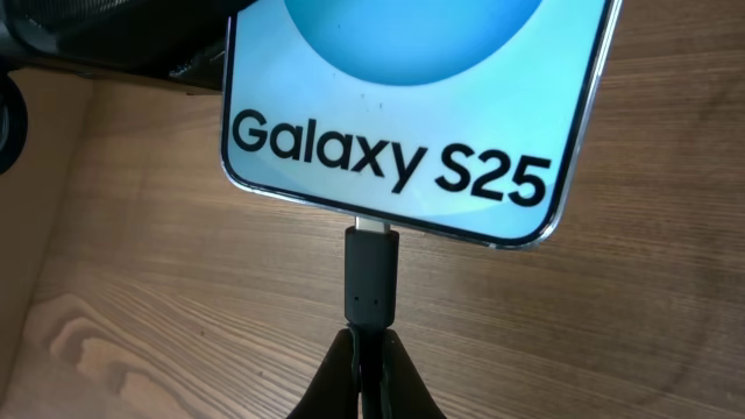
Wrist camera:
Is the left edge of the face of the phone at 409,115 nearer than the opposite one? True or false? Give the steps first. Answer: Normal (right, down, forward): [-0.27, 0.08, -0.96]
Result: false
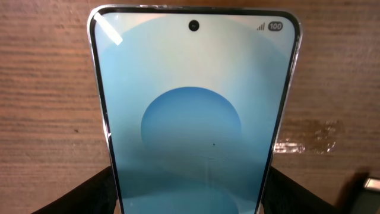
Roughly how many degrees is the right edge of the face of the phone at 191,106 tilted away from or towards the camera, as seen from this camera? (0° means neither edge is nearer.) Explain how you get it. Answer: Normal (right, down, forward): [-0.02, 0.39, -0.92]
Result: 1 degree towards the camera
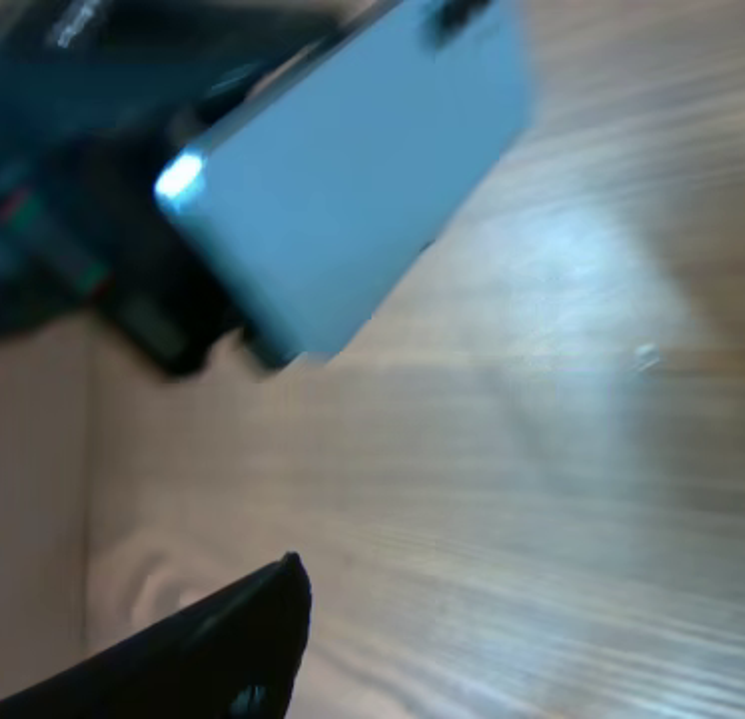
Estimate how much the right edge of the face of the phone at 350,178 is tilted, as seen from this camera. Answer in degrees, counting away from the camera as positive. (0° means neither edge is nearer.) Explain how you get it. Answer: Normal (right, down, forward): [0.71, 0.22, -0.67]
Result: 44
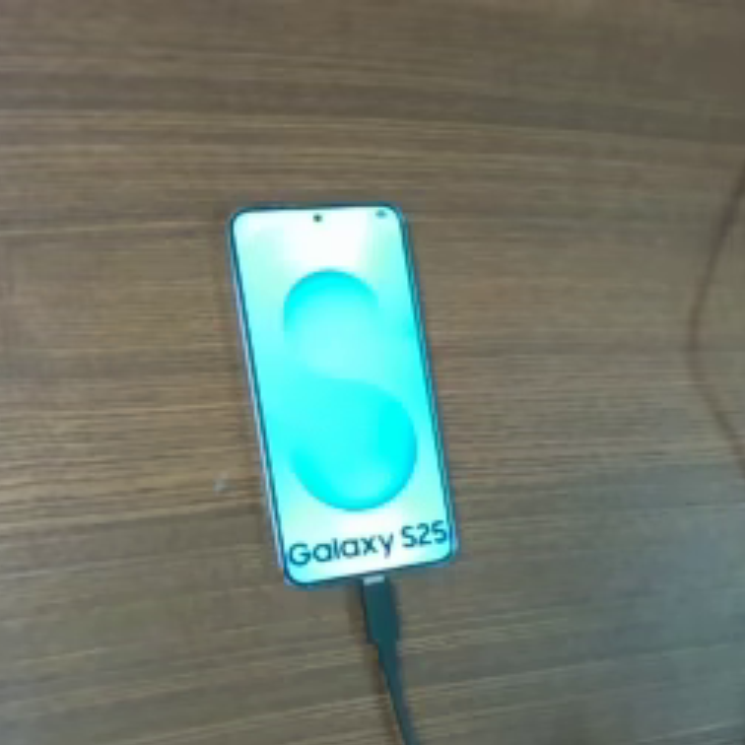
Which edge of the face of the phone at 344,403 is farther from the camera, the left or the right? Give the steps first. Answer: Normal (right, down, forward): [0.23, -0.21, -0.95]
Result: the right edge
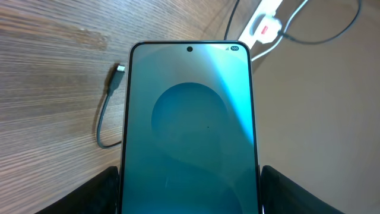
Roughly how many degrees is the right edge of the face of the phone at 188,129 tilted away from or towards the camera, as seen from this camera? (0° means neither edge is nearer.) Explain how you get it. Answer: Normal (right, down, forward): [0.03, -0.16, -0.99]
Result: 1 degree away from the camera
